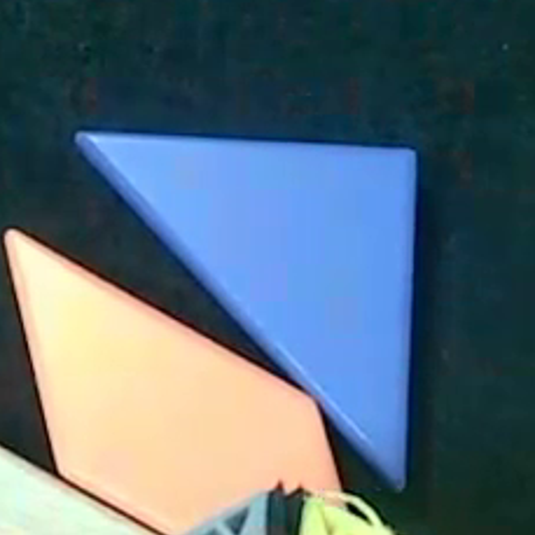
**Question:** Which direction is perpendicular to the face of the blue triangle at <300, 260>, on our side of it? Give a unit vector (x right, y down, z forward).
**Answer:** (-0.06, -0.26, -0.96)

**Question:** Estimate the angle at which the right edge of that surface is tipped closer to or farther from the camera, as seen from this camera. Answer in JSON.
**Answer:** {"direction": "closer", "degrees": 2}

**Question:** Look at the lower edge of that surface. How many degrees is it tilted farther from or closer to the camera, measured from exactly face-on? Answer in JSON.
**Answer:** {"direction": "closer", "degrees": 15}

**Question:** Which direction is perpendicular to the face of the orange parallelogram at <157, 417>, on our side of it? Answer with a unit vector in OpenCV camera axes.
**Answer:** (-0.06, -0.22, -0.97)

